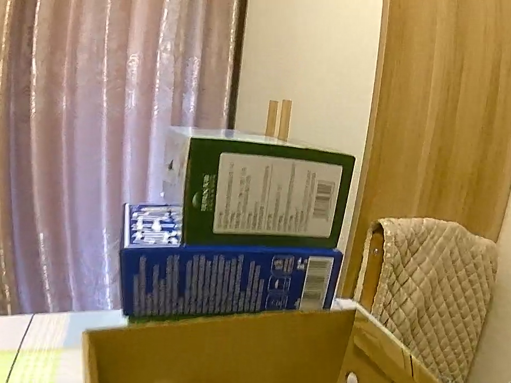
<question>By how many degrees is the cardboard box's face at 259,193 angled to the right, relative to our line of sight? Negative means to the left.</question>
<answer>18</answer>
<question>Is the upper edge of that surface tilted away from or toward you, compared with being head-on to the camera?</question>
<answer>toward</answer>
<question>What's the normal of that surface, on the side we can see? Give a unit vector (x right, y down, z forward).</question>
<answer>x=0.29, y=0.22, z=-0.93</answer>
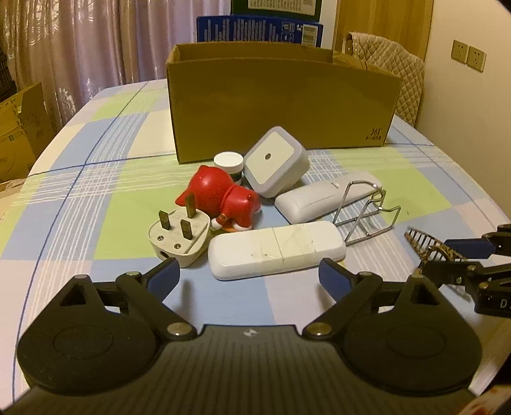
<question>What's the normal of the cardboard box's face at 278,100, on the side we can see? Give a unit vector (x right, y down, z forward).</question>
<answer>x=0.27, y=0.69, z=-0.67</answer>
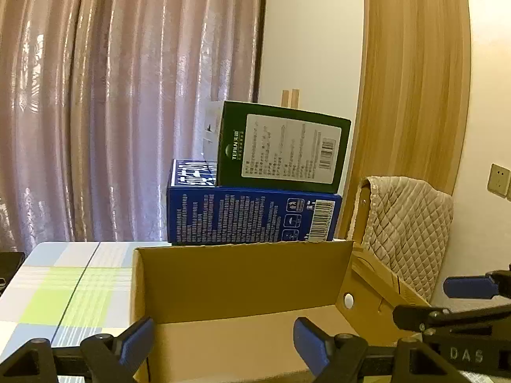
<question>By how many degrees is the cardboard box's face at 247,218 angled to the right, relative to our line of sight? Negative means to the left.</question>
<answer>14</answer>
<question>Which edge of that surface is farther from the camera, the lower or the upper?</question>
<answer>lower</answer>
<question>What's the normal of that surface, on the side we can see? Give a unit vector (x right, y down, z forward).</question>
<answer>x=0.24, y=0.28, z=-0.93</answer>
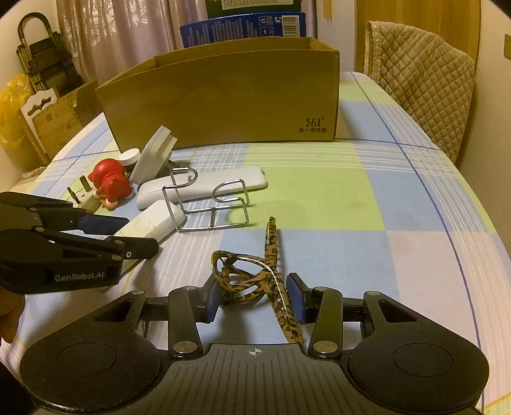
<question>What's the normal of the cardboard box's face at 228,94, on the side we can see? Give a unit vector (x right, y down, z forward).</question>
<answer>x=-0.06, y=0.72, z=-0.69</answer>
